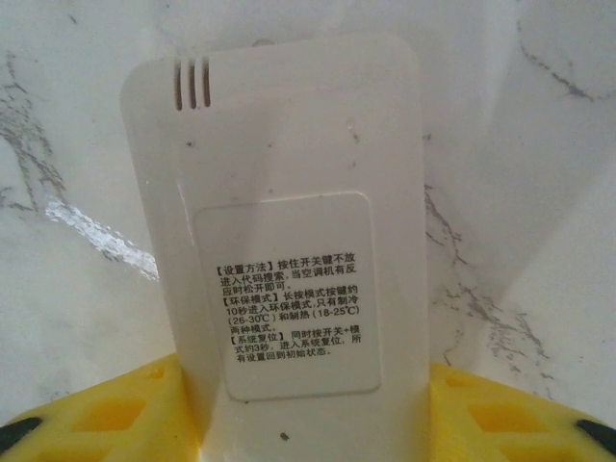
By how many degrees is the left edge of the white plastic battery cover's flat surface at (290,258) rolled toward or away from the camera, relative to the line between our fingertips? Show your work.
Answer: Normal (right, down, forward): [-0.01, 0.24, -0.97]
Line between the fingertips: [1.00, 0.00, -0.01]
Result: 0 degrees
